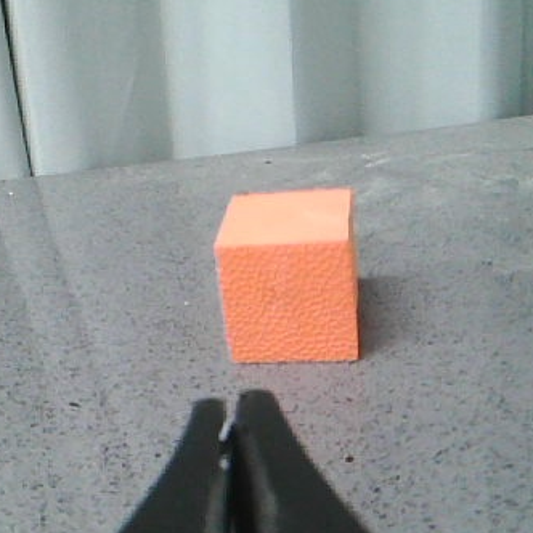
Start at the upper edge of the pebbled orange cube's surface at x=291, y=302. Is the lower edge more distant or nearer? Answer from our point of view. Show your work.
Normal (right, down, forward): (-0.11, 0.46, -0.88)
Result: More distant
